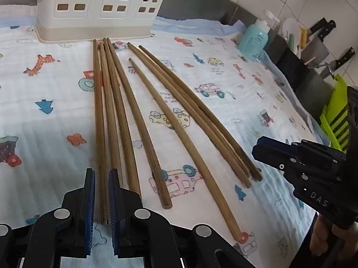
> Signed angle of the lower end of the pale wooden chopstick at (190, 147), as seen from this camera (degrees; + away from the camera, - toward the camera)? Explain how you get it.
Ends: lower (239, 240); upper (128, 58)
Axis, upper to lower (right, down, forward): [0.52, 0.80, -0.32]
Result: -18
